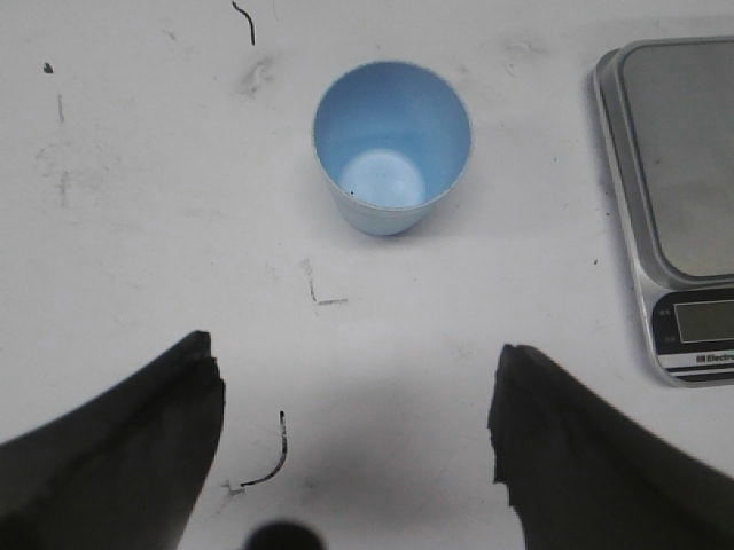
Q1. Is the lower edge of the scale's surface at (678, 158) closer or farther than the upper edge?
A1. Closer

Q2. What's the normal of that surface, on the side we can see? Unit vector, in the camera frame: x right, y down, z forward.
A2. x=0.00, y=-0.18, z=-0.98

